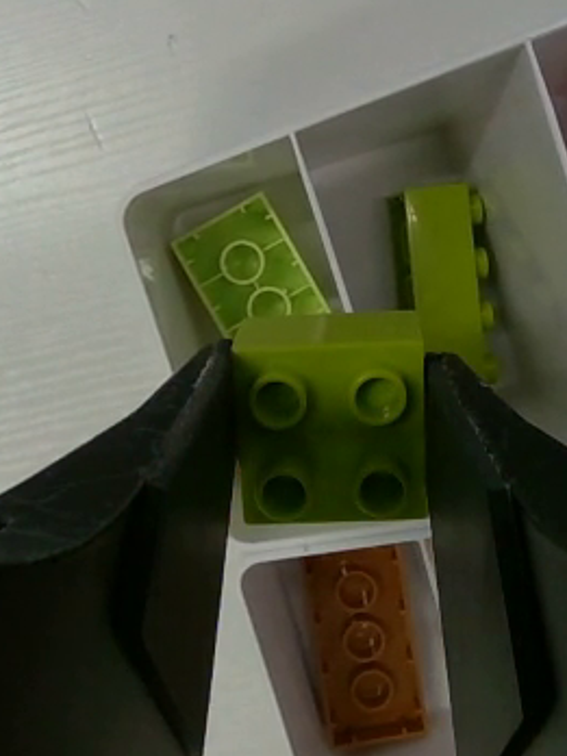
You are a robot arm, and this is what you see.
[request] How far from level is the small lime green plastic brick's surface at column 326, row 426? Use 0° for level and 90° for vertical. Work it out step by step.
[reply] Normal (right, down, forward): [-0.08, 0.32, -0.94]
Up: [-0.02, 0.16, -0.99]
Result: 10 degrees
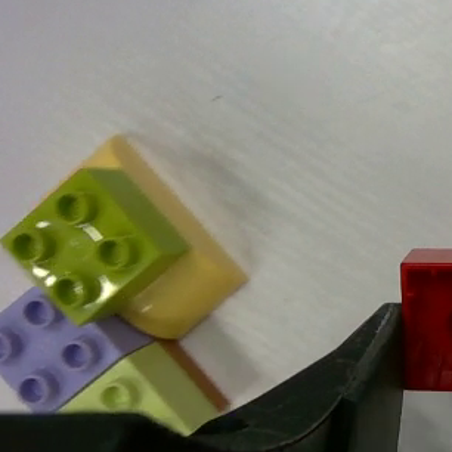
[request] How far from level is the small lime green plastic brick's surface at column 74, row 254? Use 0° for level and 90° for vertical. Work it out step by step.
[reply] Normal (right, down, forward): [-0.35, 0.05, -0.93]
Up: [-0.36, 0.06, -0.93]
Result: 1 degree
